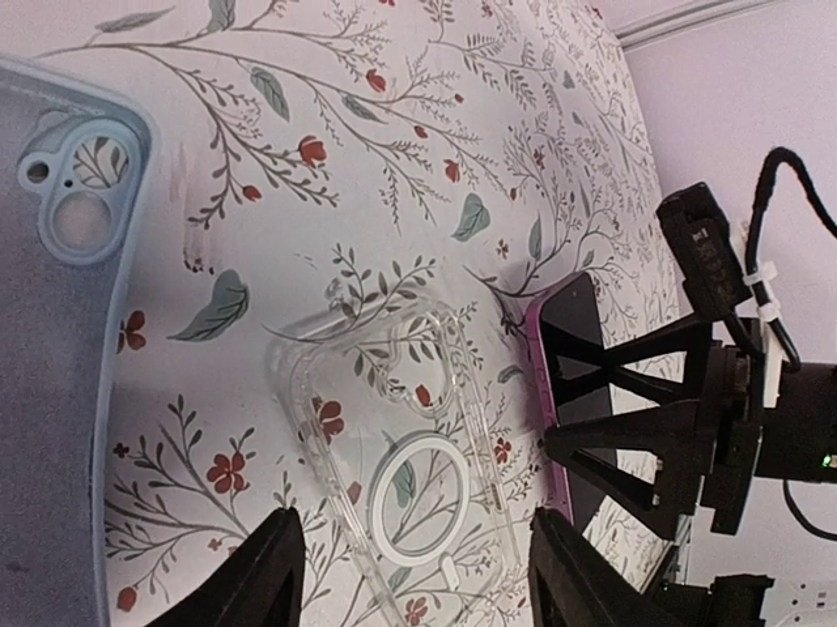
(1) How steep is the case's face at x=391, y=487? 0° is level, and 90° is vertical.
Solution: 0°.
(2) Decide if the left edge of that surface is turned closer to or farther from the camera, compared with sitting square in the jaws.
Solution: Closer.
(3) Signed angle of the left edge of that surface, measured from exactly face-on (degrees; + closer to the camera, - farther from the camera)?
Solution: 42
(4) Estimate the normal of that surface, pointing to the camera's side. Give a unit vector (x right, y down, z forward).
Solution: (0.70, -0.10, -0.70)
